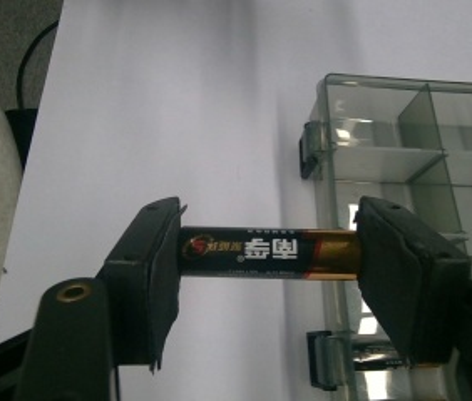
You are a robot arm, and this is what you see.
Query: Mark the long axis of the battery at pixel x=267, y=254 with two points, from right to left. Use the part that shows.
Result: x=360, y=258 and x=178, y=251
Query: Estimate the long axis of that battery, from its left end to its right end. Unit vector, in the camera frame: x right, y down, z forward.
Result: x=1.00, y=0.04, z=0.02
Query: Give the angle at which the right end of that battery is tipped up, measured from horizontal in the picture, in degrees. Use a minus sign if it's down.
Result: -2
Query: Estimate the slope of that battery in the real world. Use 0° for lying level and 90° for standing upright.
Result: 2 deg.
